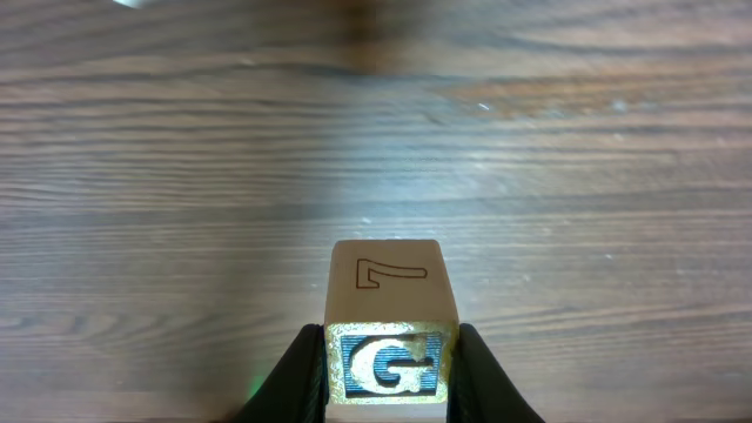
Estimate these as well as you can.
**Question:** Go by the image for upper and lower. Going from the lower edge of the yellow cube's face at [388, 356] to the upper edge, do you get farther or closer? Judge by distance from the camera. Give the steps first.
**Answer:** Normal (right, down, forward): x=-0.01, y=0.51, z=-0.86
Result: Closer.

